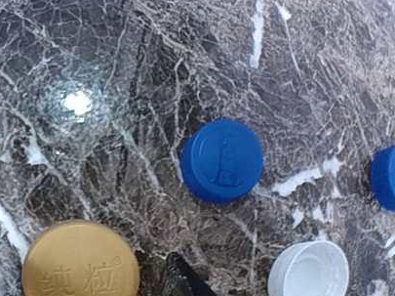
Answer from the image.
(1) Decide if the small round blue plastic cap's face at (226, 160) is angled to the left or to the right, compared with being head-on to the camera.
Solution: To the right.
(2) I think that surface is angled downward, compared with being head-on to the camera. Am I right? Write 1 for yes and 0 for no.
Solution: 0
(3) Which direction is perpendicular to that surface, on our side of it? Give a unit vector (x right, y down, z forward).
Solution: (0.24, -0.25, -0.94)
